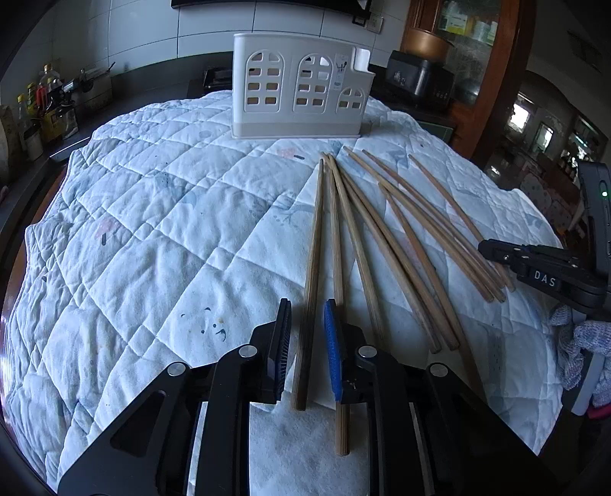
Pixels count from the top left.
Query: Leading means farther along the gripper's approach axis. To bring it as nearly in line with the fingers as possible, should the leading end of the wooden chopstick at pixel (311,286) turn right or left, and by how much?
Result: turn it left by 6 degrees
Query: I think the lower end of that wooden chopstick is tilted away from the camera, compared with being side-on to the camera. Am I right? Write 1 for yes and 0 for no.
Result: 0
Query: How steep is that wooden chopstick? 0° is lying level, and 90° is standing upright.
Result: 0 degrees
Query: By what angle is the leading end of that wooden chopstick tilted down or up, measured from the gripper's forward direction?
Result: up by 33 degrees
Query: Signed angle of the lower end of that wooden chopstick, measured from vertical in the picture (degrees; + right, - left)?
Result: -5
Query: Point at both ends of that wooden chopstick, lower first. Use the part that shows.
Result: (298,410) and (322,160)
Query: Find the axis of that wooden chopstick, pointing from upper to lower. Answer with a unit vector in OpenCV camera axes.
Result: [-0.10, 0.75, -0.65]
